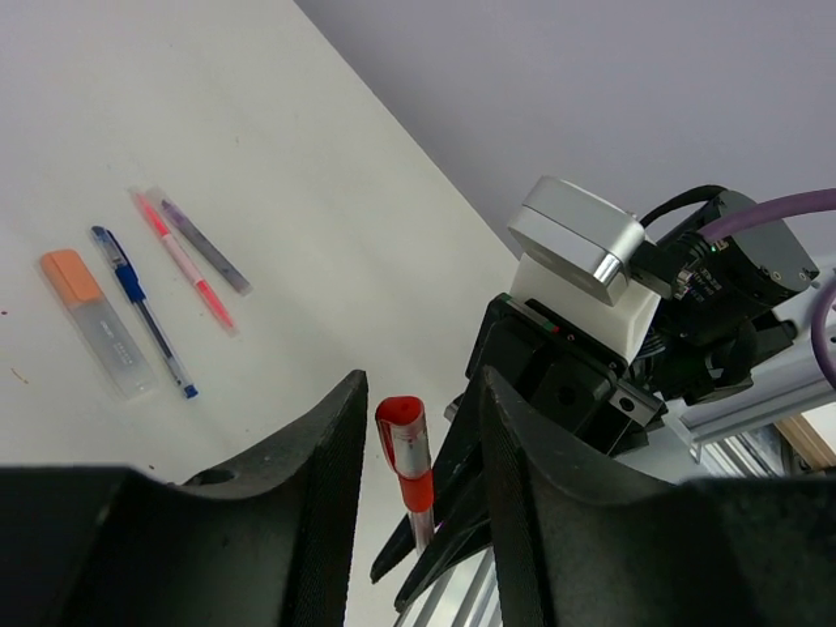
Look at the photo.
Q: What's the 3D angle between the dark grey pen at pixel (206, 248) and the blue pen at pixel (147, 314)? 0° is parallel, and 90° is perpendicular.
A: 15 degrees
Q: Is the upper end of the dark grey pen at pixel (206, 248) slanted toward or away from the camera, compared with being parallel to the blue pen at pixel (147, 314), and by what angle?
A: toward by 7 degrees
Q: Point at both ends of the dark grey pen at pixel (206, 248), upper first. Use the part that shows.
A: (161, 201) and (248, 293)
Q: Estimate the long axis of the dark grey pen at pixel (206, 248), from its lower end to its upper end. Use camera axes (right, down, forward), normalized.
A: x=-0.68, y=-0.73, z=-0.06
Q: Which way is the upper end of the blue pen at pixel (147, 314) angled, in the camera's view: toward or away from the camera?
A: away
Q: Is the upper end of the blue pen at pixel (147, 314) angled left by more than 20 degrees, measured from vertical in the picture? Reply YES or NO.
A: YES
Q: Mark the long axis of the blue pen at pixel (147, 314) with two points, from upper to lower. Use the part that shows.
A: (99, 224) and (191, 397)
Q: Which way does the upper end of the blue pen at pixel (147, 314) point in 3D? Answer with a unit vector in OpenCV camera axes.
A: x=-0.51, y=-0.85, z=0.11
